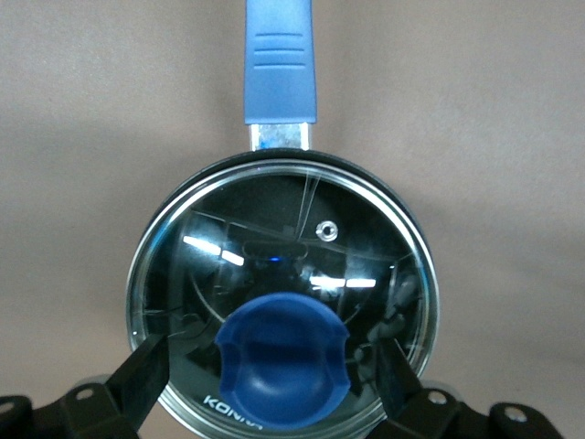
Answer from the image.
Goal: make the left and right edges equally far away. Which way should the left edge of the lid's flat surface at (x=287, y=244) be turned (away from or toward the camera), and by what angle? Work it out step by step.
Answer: Normal (right, down, forward): [-0.03, 0.17, -0.99]
Result: turn it toward the camera by 3 deg
